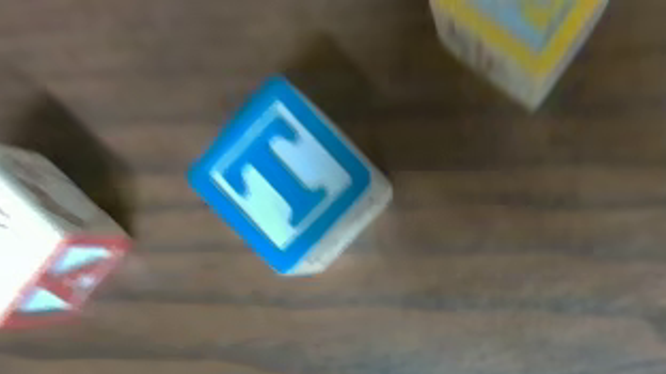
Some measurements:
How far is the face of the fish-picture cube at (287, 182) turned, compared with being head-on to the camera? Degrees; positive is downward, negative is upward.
-5
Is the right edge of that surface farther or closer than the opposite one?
Closer
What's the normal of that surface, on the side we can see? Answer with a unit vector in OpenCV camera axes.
(-0.22, -0.08, -0.97)
